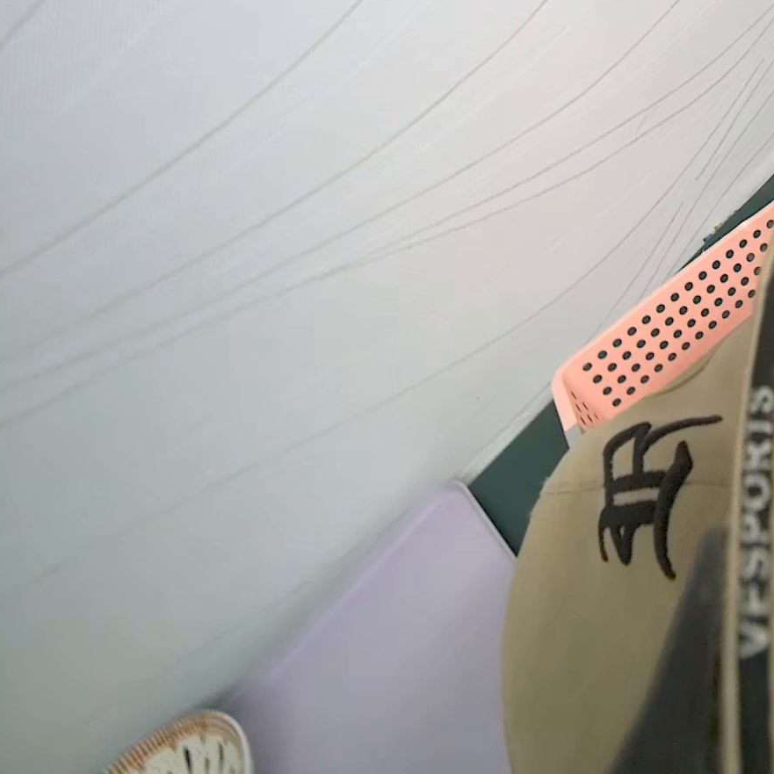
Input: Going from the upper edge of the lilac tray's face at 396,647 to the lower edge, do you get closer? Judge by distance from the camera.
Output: Yes
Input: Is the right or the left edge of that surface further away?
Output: The left edge
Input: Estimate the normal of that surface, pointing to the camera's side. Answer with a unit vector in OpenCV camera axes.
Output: x=-0.65, y=-0.59, z=-0.48
